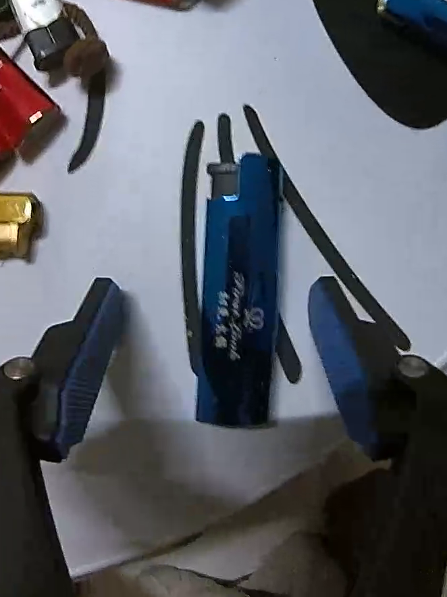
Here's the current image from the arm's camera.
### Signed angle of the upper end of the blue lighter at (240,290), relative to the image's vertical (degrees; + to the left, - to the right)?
-3

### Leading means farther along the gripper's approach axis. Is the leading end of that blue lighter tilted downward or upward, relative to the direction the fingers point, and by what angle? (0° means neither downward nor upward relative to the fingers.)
60° up

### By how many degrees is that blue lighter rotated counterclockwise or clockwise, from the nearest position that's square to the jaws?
3° CW

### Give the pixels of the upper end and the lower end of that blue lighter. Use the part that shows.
(246,153) and (232,426)

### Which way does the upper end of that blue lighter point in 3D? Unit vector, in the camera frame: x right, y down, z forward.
x=0.05, y=-1.00, z=-0.01

